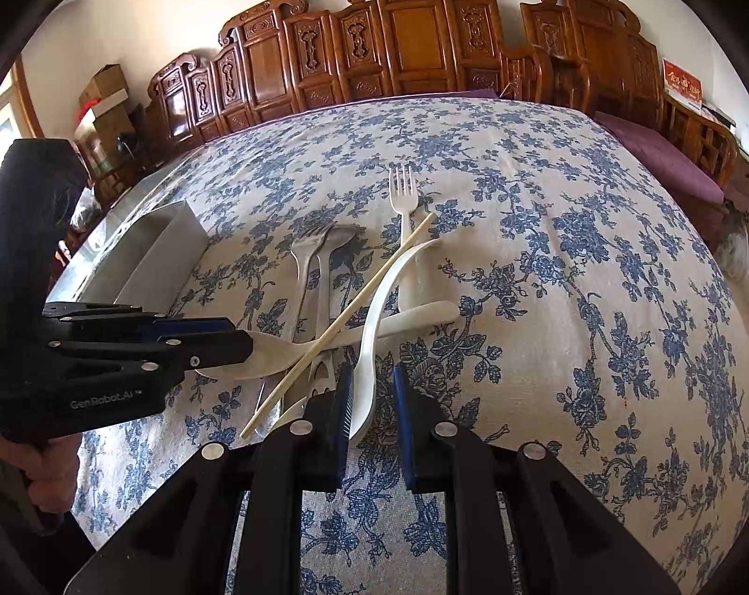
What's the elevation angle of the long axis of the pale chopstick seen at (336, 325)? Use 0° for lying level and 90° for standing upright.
2 degrees
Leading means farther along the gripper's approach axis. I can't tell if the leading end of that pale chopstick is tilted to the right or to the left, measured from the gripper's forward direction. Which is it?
right
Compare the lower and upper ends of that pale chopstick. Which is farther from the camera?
upper
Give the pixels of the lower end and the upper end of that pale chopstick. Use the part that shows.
(241, 436) and (434, 213)
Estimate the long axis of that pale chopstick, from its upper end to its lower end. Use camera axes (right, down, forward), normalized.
[-0.60, 0.70, -0.39]
